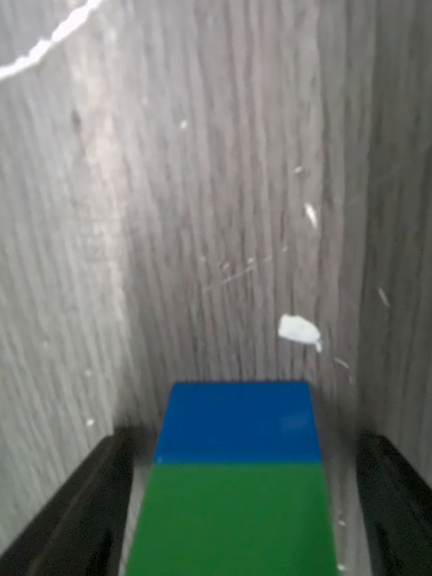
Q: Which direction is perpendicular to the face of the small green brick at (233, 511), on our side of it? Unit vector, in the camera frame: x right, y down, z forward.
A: [-0.05, -0.80, -0.60]
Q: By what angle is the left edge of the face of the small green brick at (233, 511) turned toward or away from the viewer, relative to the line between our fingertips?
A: 0 deg
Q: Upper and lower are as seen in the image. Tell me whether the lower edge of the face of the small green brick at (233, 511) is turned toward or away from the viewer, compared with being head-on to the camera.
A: Toward the viewer
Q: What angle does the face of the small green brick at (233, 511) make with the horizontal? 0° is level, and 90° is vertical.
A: 83 deg
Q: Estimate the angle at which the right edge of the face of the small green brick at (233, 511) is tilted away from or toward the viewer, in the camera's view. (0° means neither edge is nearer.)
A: 2 deg toward the viewer
